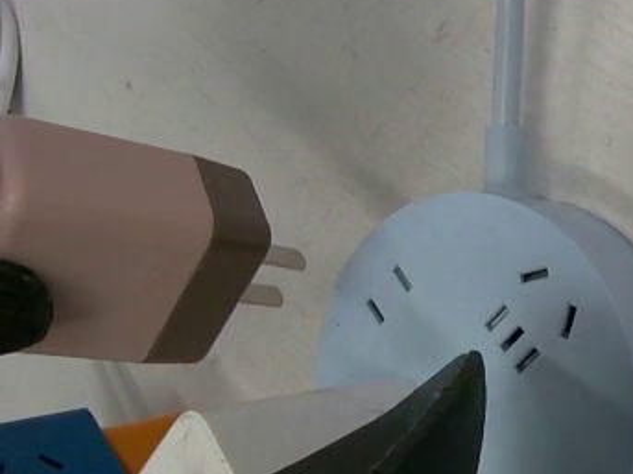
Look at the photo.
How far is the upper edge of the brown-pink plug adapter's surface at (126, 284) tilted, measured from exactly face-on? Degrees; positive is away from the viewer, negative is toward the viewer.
-41
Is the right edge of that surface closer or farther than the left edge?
farther
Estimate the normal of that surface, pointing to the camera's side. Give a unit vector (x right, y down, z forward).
(0.27, 0.61, -0.75)
